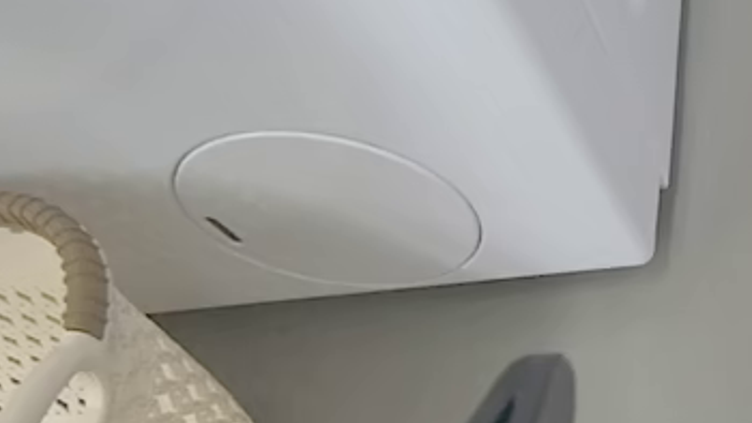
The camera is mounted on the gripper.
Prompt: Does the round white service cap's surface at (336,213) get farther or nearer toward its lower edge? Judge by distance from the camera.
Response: farther

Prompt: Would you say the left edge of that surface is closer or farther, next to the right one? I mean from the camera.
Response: farther

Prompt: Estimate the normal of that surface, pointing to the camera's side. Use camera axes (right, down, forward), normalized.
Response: (-0.18, 0.85, -0.49)

